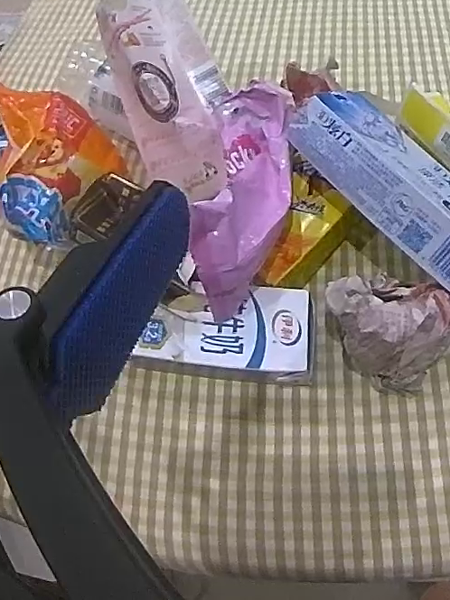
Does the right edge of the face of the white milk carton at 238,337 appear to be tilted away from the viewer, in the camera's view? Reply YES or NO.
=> NO
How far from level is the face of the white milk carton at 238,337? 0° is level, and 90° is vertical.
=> 4 degrees
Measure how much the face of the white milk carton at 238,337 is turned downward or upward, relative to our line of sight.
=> 16 degrees upward
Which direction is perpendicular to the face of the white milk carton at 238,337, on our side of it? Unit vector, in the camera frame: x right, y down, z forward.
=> [-0.19, -0.34, -0.92]
